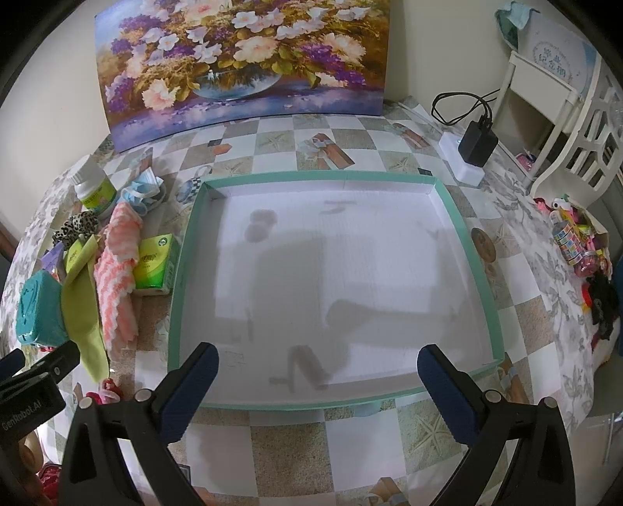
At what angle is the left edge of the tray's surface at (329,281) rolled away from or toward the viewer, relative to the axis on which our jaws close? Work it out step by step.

Normal (right, down, forward): (0.02, -0.52, -0.85)
Line between the fingertips: (1.00, 0.00, -0.01)
Result: toward by 2 deg

